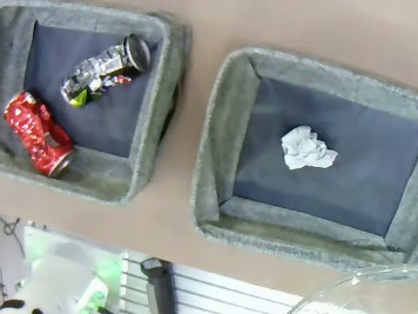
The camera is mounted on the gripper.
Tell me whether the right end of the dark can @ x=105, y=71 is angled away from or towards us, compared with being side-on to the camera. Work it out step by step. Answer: Ends: right x=148, y=49; left x=62, y=95
Axis, left to right (right, down, forward): [0.89, -0.28, -0.36]
Result: Towards.
